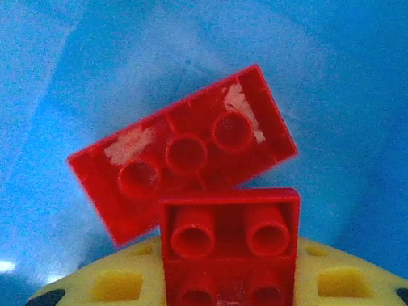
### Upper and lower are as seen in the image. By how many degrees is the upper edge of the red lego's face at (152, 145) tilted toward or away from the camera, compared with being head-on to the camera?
6° toward.

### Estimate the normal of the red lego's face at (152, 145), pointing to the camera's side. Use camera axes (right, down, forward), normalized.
x=0.04, y=0.12, z=-0.99

